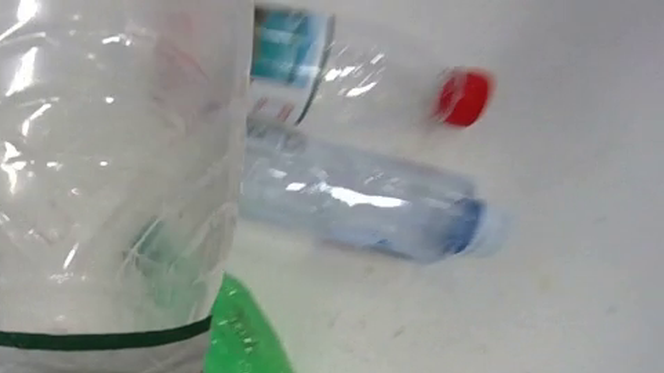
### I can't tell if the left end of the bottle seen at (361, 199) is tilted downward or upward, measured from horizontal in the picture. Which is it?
upward

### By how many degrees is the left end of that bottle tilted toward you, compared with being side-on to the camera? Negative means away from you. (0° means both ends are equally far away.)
19

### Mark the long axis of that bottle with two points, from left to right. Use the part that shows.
(235, 163) and (504, 239)

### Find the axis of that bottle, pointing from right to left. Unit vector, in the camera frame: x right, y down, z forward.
[-0.91, -0.31, -0.27]

